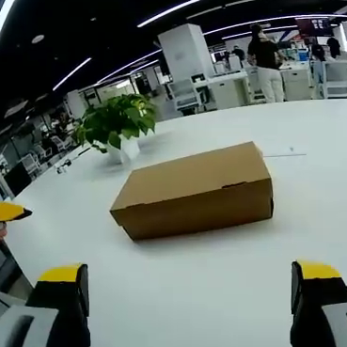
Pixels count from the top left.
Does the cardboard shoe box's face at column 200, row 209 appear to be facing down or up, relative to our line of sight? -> Down.
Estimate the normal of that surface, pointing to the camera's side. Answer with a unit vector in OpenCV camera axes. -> [-0.14, 0.54, -0.83]
